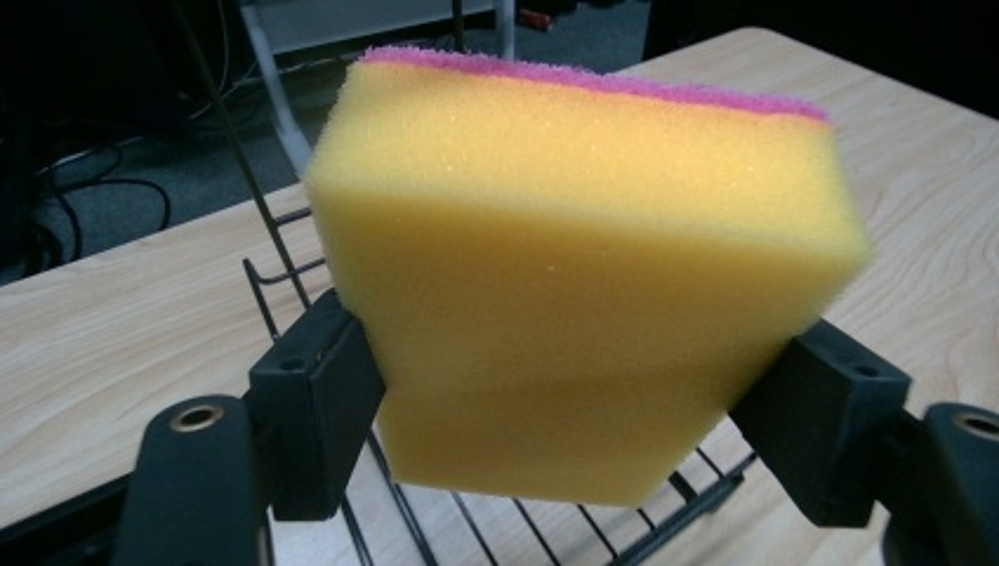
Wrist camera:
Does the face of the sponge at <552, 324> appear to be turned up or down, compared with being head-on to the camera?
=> Down
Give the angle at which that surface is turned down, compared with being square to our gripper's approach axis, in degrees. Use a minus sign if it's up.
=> 34
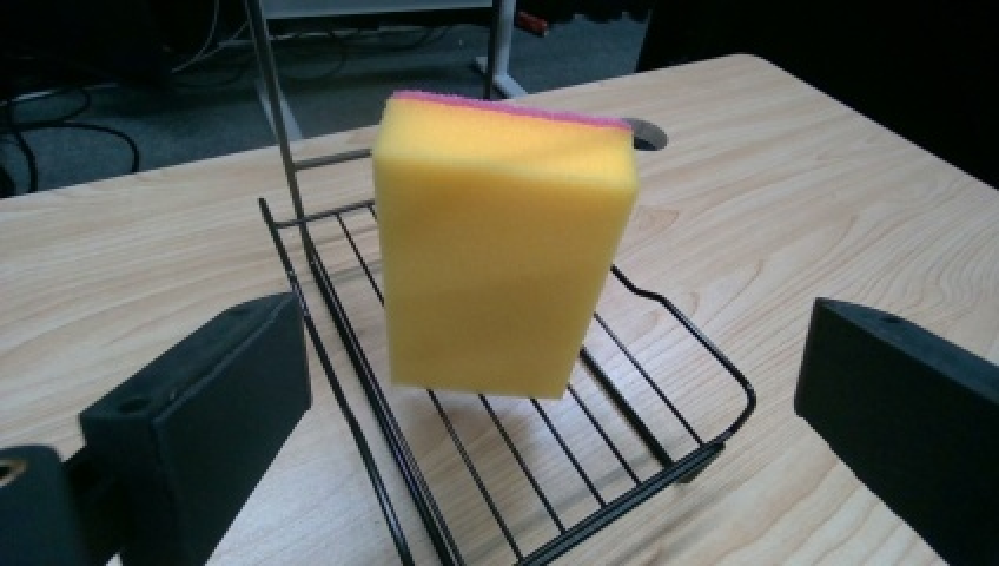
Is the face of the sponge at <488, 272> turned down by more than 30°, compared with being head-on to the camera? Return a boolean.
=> True
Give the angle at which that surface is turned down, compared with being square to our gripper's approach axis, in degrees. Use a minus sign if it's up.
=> 28
